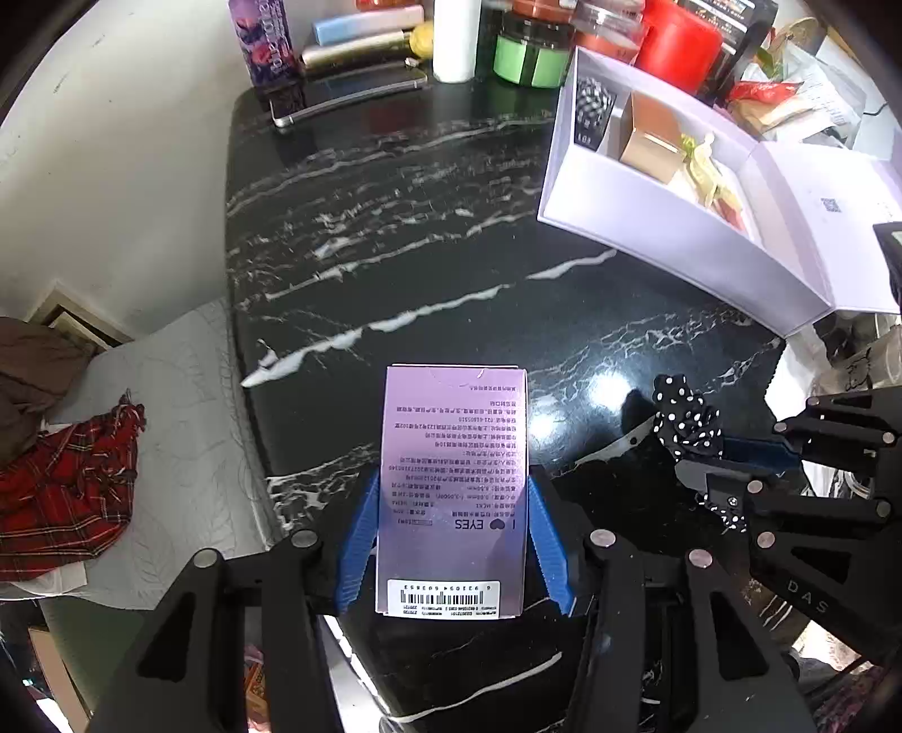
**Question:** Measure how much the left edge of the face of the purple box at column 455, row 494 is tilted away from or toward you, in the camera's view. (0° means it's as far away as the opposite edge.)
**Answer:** 1° toward.

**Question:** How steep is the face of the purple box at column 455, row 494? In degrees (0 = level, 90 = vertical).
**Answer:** 3°.

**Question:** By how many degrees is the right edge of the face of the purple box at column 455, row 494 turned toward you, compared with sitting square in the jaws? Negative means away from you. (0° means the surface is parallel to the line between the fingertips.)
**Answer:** 1

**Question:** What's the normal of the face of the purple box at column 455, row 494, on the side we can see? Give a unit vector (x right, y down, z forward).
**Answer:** x=0.00, y=-0.33, z=-0.94

